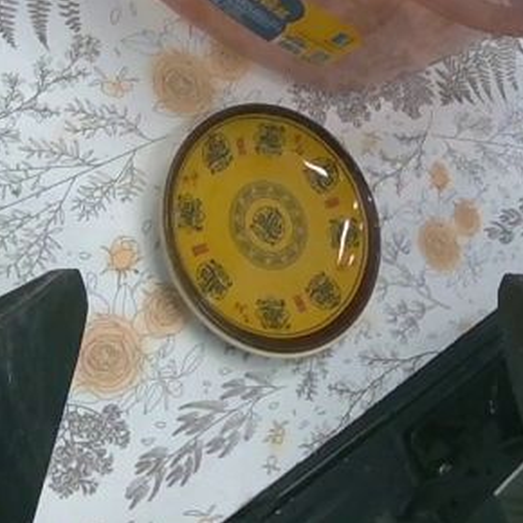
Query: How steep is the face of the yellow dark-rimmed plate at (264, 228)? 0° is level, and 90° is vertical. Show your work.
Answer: Normal (right, down, forward): x=0.51, y=-0.18, z=-0.84
Up: x=0.50, y=-0.21, z=-0.84
Result: 2 deg
